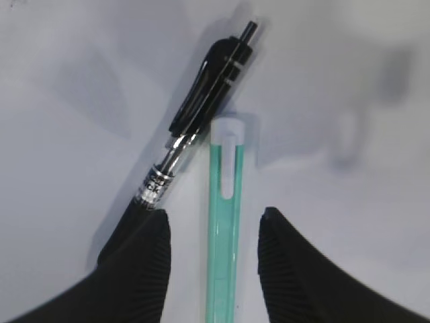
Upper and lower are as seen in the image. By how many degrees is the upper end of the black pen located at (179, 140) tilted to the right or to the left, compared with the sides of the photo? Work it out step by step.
Ends: upper (250, 19); lower (104, 266)
Result: to the right by 31°

